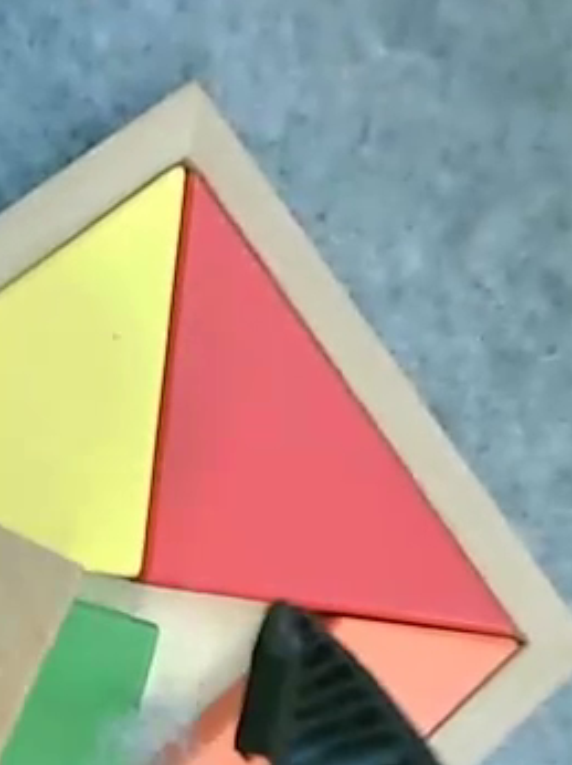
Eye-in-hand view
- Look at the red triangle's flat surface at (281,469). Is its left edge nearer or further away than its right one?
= nearer
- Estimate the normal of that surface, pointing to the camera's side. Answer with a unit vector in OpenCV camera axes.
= (0.50, -0.15, -0.85)
